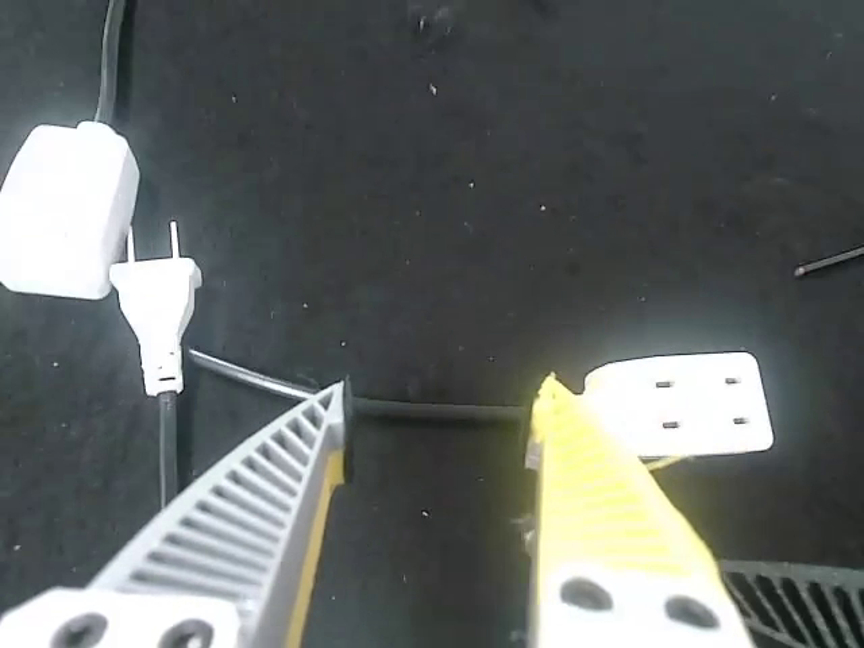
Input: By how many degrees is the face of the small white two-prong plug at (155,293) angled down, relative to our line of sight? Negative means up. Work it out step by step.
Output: Normal (right, down, forward): [0.14, -0.55, -0.82]
Result: -37
